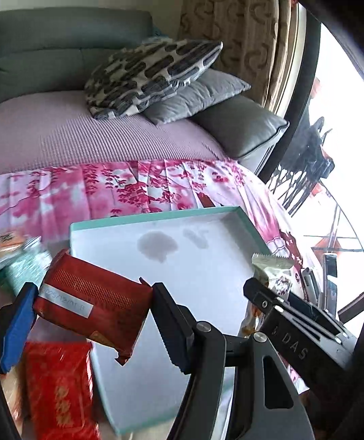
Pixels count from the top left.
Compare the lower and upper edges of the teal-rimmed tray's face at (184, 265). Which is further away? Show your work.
Normal (right, down, forward): [0.38, -0.65, -0.66]
Result: The upper edge
